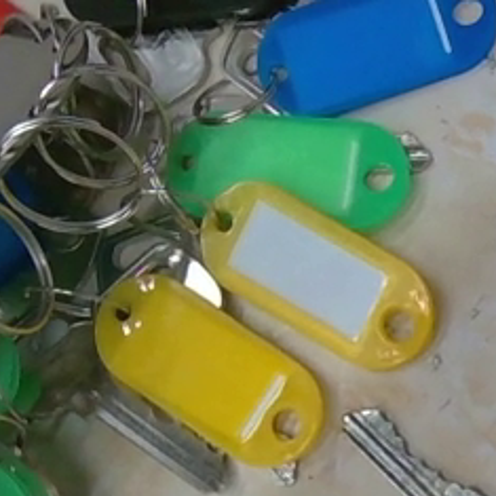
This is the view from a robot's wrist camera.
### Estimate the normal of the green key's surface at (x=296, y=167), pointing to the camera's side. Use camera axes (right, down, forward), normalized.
[-0.39, -0.31, -0.86]

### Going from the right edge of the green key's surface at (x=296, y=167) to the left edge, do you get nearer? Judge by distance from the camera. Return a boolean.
false

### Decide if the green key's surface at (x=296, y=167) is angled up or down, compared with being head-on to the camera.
up

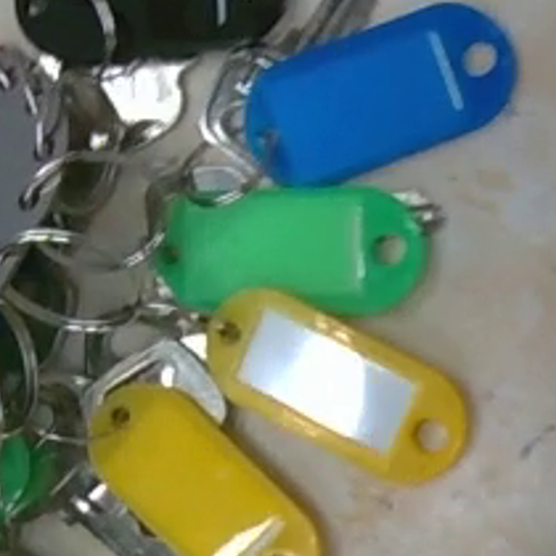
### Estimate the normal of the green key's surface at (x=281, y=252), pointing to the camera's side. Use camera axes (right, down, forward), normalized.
[-0.30, -0.15, -0.94]

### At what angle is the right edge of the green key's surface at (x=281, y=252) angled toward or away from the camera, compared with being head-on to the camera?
toward the camera by 18°

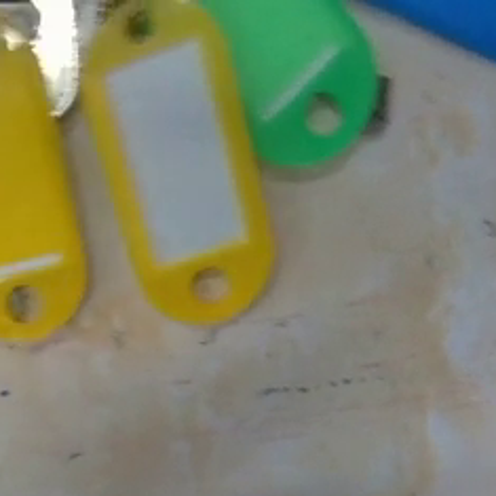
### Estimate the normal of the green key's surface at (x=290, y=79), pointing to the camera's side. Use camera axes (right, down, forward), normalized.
[0.24, 0.13, -0.96]

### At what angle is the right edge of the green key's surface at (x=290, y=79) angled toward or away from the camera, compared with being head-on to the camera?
away from the camera by 16°

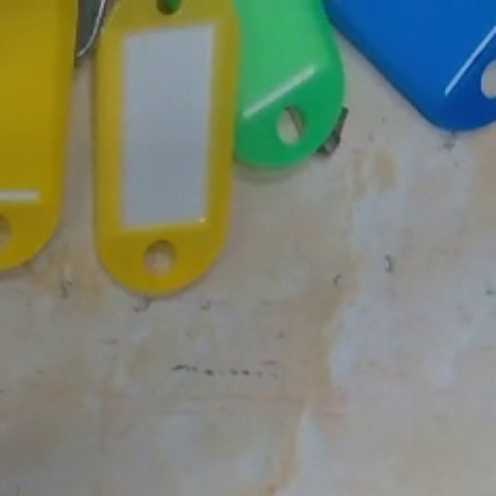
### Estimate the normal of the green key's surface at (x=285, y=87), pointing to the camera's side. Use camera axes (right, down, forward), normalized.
[0.48, 0.14, -0.86]

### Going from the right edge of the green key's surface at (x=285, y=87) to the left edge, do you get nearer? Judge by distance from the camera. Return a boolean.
true

